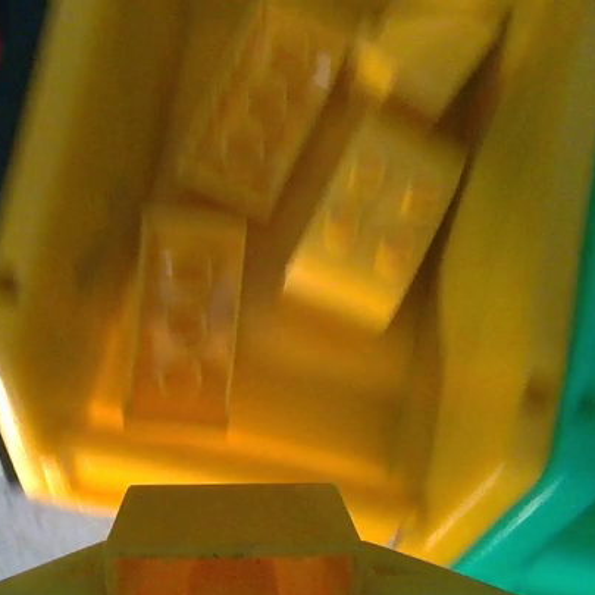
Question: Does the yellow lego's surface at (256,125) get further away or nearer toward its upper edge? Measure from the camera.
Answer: Further away

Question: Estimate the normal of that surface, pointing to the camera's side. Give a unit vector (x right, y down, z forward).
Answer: x=0.10, y=-0.16, z=-0.98

